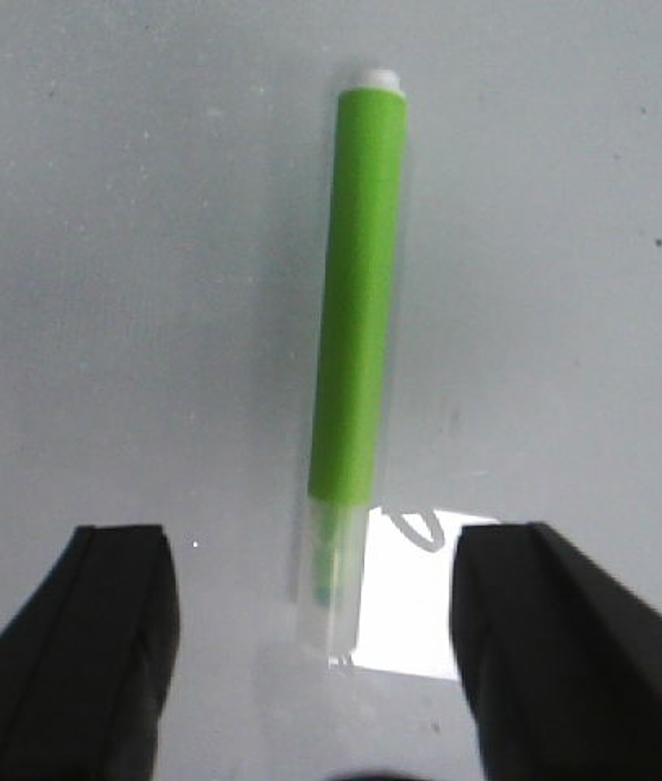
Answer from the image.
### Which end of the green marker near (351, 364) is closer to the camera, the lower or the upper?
upper

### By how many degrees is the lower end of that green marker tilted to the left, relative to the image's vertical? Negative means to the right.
5

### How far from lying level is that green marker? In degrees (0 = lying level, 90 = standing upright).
5 degrees

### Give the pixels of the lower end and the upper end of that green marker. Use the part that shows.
(327, 655) and (377, 70)

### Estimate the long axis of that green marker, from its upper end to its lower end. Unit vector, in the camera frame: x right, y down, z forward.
(-0.08, 0.98, 0.18)

